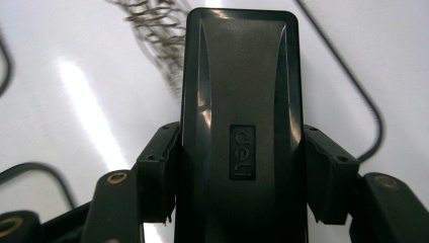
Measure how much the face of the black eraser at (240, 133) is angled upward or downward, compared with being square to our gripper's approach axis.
Up by 28°.

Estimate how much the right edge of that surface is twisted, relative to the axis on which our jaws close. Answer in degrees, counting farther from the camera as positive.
0

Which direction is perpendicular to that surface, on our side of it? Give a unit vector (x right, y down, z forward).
x=0.00, y=-0.18, z=-0.98

